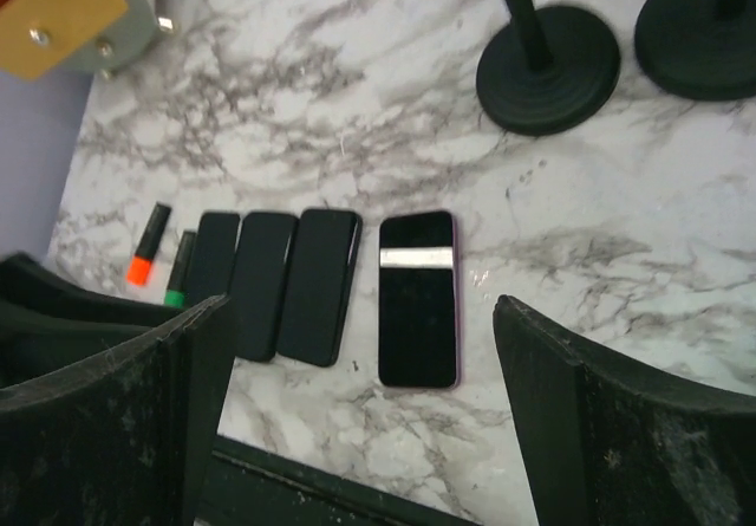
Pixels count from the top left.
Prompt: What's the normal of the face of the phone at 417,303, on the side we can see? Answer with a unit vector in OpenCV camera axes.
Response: [-0.49, -0.16, -0.86]

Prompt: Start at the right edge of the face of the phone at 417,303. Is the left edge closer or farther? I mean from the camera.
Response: Farther

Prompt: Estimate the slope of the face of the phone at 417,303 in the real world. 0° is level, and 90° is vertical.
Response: 1°

